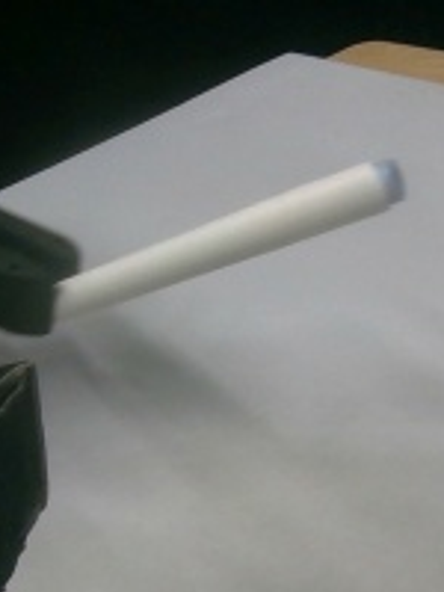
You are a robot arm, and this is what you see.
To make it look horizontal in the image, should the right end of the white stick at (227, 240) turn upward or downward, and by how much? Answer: Turn it downward by 20 deg
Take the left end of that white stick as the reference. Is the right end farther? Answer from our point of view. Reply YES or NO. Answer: NO
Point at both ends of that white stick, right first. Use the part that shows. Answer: (401, 177) and (52, 305)
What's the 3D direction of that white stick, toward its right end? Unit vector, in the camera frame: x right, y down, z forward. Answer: [0.79, -0.25, -0.57]
